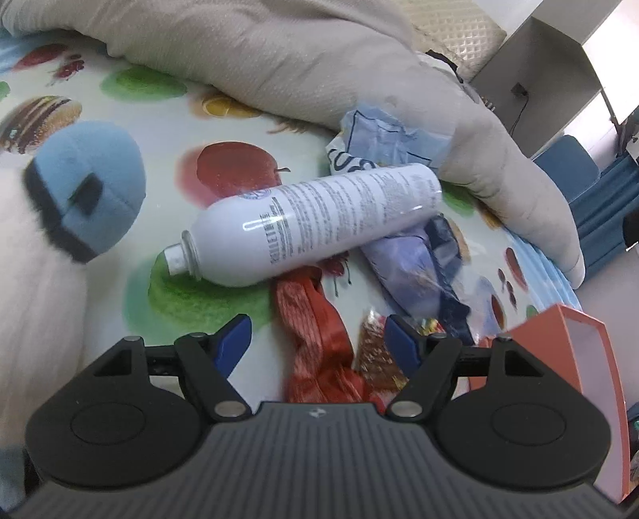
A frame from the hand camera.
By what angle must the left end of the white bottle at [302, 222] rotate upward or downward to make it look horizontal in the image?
turn it 17° upward
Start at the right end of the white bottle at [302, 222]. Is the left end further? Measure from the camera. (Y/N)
N
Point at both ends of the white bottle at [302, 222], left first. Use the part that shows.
[167, 266] and [439, 183]
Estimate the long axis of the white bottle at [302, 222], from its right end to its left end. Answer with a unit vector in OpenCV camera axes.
(-0.83, 0.32, -0.45)
